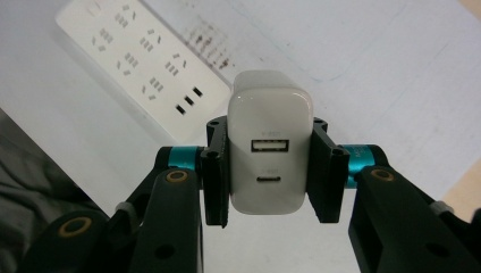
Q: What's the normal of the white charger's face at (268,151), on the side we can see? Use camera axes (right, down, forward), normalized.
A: [0.02, 0.31, -0.95]
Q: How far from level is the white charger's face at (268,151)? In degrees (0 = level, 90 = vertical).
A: 20 degrees
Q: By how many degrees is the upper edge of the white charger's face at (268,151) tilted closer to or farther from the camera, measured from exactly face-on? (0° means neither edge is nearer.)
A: 22 degrees closer
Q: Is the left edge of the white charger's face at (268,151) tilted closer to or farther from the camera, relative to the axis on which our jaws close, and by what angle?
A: 1 degree closer
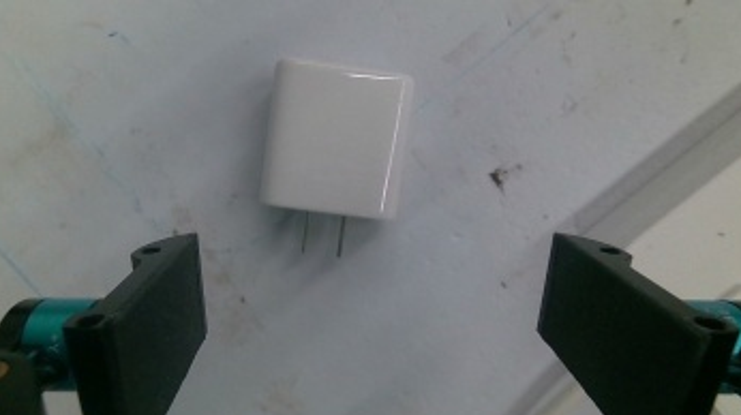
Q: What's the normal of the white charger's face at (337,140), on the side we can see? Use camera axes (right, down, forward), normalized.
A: [0.11, 0.02, -0.99]
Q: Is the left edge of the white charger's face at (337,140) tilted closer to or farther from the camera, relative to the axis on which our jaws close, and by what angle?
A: 2 degrees closer
